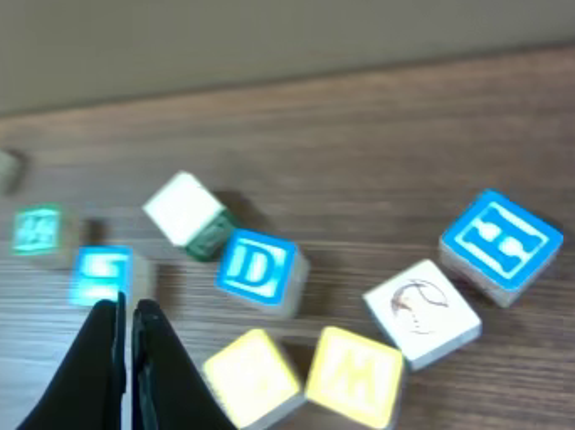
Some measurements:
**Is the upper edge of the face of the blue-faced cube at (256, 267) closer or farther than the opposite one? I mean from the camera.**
Farther

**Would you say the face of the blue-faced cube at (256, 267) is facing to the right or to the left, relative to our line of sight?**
Left

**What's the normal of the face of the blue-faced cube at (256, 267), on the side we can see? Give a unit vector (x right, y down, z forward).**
x=-0.24, y=-0.34, z=-0.91

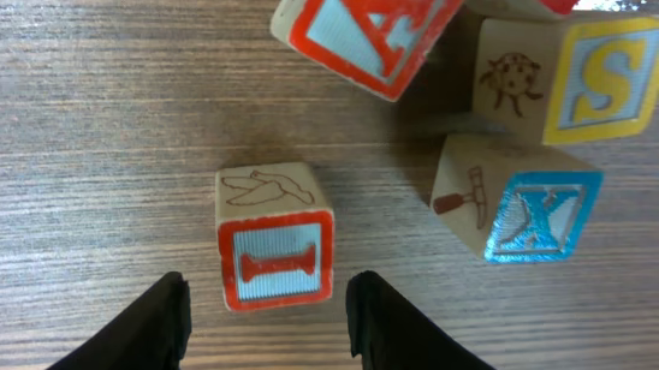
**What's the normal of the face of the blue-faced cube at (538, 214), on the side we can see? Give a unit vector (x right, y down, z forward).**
x=0.24, y=0.45, z=-0.86

